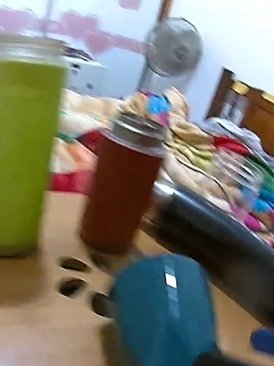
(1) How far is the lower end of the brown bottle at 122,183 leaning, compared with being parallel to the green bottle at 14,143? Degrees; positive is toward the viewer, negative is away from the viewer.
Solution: -1
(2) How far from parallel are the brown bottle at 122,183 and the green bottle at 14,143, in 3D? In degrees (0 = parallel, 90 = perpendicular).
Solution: 2 degrees
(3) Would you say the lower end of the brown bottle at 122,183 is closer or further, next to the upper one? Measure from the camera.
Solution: further
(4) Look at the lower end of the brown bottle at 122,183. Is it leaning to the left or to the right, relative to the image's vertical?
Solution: left
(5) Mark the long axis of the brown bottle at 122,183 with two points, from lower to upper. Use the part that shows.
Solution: 101,251 and 142,116
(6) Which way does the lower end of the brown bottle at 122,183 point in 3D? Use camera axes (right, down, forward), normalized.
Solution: x=-0.31, y=0.88, z=0.35
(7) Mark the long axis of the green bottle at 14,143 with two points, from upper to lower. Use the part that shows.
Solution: 31,36 and 1,255
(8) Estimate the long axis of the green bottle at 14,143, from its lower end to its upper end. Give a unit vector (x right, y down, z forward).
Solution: x=0.34, y=-0.88, z=-0.34
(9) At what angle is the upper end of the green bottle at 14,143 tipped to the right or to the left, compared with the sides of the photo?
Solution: 8 degrees right
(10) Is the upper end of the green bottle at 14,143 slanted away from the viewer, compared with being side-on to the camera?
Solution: no
